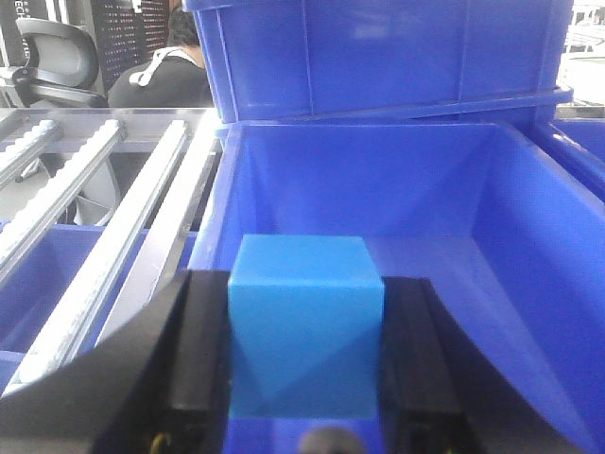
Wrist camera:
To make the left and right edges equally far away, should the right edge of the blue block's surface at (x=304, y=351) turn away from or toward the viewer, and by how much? Turn it 1° toward the viewer
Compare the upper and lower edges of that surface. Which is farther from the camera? Lower
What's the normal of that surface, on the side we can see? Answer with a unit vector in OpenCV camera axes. [0.01, 0.38, -0.93]
